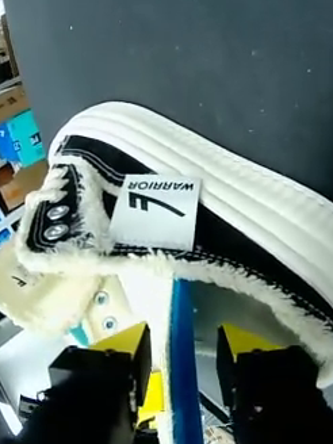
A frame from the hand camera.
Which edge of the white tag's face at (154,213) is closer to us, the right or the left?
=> right
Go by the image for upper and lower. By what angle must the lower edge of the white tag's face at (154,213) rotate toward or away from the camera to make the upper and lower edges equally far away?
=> turn it away from the camera by 32 degrees
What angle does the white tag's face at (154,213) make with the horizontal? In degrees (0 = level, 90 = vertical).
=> 76 degrees
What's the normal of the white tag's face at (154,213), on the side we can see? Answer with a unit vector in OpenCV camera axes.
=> [-0.23, -0.49, -0.84]
